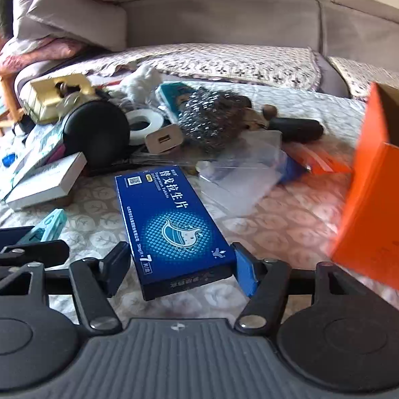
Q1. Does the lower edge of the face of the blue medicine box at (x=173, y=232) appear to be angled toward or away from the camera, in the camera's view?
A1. Toward

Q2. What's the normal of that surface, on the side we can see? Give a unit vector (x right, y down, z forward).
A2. x=0.02, y=-0.75, z=-0.67

